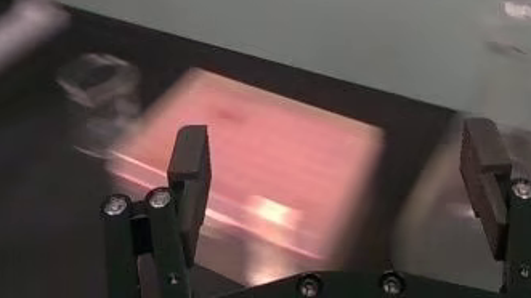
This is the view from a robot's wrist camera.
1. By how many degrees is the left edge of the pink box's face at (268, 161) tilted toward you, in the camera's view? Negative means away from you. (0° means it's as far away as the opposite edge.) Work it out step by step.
Normal (right, down, forward): (0.02, -0.72, -0.70)
Result: 2
